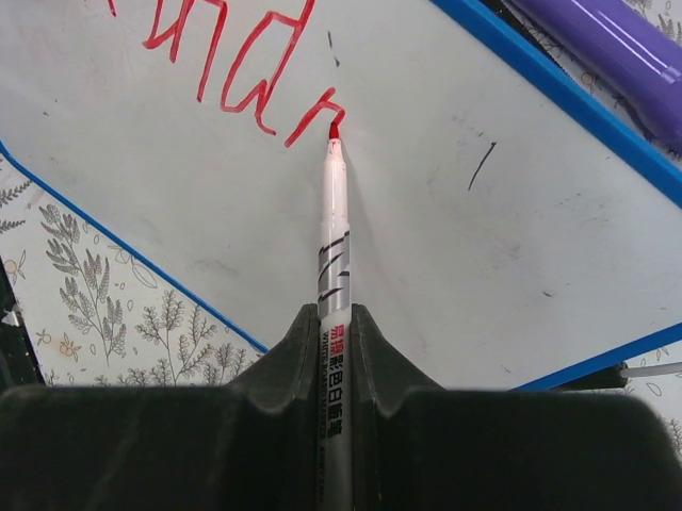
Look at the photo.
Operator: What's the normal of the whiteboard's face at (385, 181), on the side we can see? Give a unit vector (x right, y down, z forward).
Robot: x=-0.42, y=0.59, z=-0.69
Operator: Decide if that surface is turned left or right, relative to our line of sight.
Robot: left
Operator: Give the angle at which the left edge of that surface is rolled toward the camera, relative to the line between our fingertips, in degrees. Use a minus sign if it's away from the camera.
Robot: -24
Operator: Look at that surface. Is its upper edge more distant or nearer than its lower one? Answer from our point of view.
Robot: nearer
